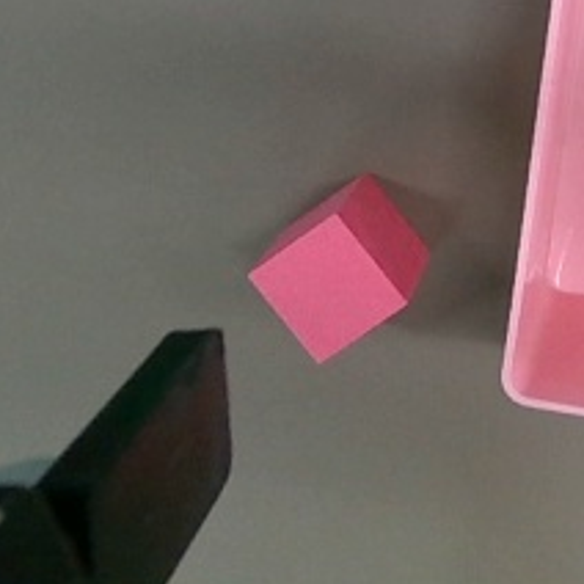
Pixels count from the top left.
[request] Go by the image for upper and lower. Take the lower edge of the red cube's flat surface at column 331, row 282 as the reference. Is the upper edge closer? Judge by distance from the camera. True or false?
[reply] True
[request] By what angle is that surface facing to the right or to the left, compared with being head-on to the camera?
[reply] Left by 18°
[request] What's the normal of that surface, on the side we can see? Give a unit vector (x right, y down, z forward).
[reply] (-0.31, 0.43, -0.85)
